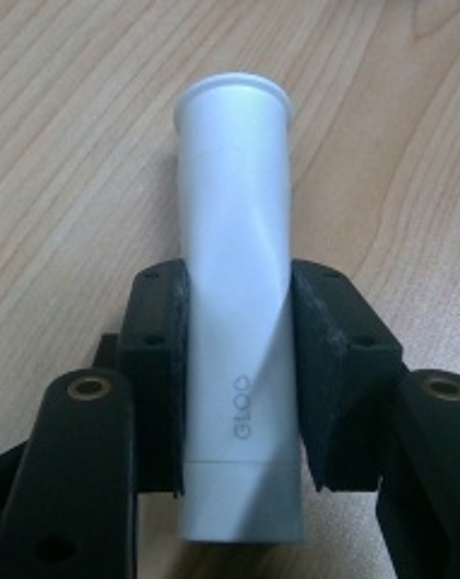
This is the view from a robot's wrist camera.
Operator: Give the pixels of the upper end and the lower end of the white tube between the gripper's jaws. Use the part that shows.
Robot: (230, 73) and (247, 542)
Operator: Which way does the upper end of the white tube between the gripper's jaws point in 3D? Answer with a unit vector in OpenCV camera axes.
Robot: (-0.03, -0.96, 0.28)
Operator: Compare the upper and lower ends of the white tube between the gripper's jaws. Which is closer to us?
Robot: The lower end.
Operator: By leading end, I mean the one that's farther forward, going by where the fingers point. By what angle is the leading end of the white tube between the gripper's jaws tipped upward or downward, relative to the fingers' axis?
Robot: 55 degrees upward.
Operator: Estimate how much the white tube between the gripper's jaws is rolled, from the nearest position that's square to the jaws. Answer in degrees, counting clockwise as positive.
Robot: -1
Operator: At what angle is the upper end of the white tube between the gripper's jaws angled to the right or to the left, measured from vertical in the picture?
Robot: 2 degrees to the left.
